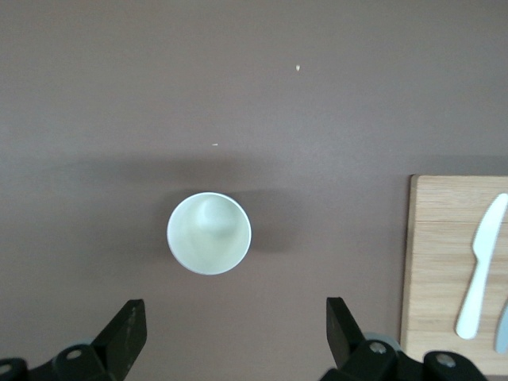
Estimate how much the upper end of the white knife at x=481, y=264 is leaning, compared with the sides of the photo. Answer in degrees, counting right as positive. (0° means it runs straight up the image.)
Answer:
12
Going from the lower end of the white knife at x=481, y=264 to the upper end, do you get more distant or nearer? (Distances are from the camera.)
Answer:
Nearer.
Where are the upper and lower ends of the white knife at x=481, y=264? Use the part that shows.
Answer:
x=496, y=192 and x=466, y=339
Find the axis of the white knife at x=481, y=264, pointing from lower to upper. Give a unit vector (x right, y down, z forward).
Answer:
(0.14, -0.99, -0.07)
